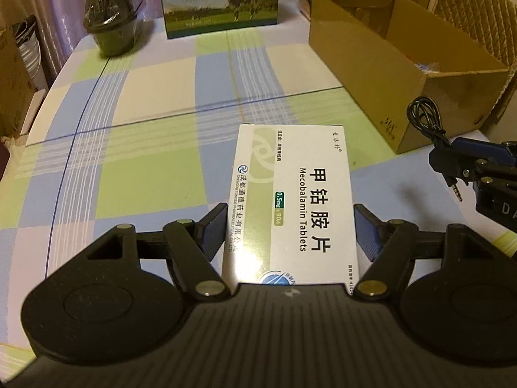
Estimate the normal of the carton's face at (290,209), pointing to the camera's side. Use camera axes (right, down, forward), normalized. x=-0.09, y=-0.42, z=-0.90
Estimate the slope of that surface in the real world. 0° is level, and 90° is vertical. 9°
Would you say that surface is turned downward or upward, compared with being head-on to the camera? Upward
